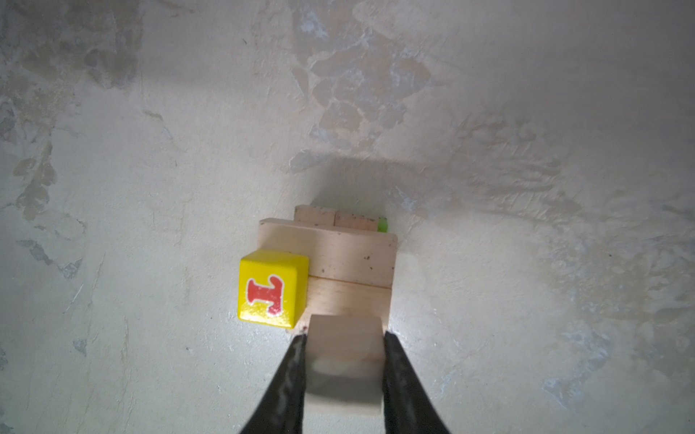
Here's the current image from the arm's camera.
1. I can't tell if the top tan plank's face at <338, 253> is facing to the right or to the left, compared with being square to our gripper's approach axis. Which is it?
left
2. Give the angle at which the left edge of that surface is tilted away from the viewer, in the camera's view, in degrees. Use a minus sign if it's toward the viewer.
10
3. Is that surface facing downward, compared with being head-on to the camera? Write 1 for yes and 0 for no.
1
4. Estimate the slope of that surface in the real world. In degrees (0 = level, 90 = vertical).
1°
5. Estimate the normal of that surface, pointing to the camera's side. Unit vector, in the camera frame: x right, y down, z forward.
[-0.13, 0.10, -0.99]
